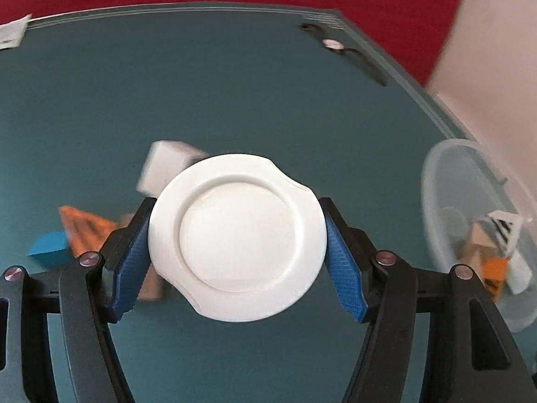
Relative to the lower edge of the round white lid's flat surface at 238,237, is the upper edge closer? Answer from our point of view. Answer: no
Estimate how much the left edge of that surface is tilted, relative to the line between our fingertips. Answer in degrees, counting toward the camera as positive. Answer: -1
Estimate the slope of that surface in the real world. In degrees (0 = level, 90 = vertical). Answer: 11 degrees
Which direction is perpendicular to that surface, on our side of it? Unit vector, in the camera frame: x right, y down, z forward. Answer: (0.08, -0.40, -0.91)
